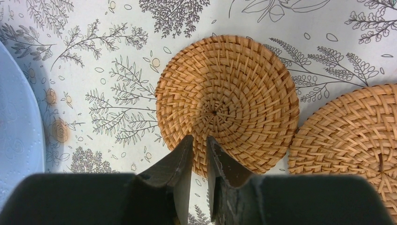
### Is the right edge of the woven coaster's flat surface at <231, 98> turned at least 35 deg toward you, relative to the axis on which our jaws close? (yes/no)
No

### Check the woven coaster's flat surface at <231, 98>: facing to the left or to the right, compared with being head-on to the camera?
Left

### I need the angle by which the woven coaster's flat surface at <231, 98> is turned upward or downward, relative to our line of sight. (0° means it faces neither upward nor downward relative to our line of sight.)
6 deg down

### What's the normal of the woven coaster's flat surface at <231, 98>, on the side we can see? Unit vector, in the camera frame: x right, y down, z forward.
[-0.39, 0.17, -0.91]

